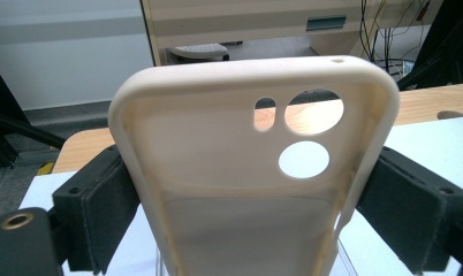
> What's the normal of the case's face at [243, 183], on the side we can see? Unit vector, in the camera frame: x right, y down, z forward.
[0.05, 0.51, -0.86]
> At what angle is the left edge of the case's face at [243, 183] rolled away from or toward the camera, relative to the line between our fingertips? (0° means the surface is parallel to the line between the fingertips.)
0°
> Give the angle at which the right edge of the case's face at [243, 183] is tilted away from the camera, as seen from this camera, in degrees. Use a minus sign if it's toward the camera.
6
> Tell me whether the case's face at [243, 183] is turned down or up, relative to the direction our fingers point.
down
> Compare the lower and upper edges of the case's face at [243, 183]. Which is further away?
lower
